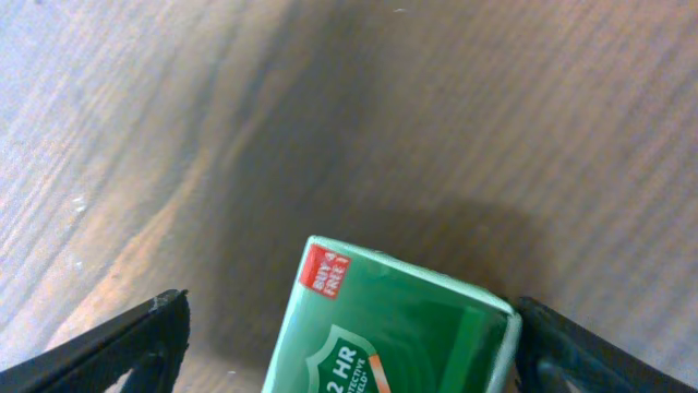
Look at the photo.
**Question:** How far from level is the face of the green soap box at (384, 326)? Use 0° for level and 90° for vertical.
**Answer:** 4 degrees

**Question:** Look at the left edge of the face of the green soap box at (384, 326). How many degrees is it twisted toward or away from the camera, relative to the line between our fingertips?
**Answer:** Away by 17 degrees

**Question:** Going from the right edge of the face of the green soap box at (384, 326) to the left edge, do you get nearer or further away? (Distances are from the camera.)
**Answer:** Further away

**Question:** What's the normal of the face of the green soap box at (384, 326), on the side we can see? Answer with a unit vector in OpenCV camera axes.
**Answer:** x=-0.29, y=-0.10, z=-0.95

